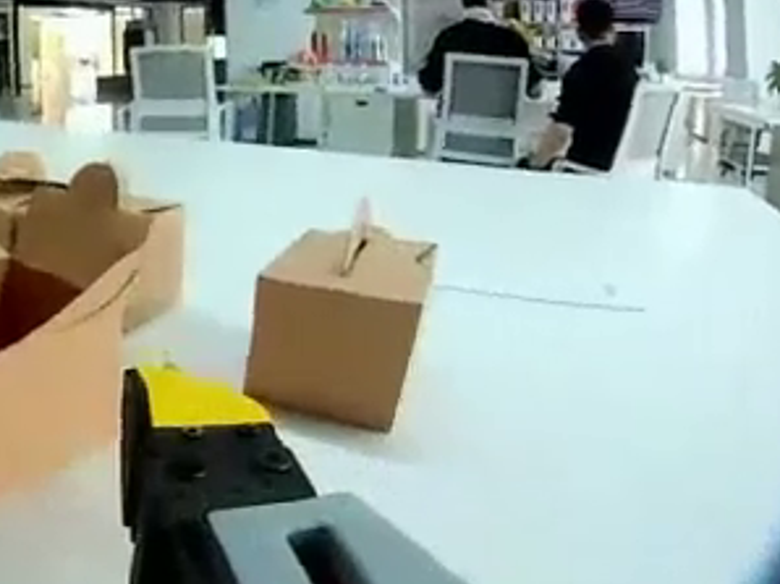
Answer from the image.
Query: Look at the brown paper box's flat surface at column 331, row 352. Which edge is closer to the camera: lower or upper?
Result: Upper
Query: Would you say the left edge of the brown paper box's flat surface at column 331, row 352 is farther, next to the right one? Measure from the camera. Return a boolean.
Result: True
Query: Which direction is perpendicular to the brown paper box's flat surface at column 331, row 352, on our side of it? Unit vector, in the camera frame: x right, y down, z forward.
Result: x=-0.16, y=0.39, z=-0.91
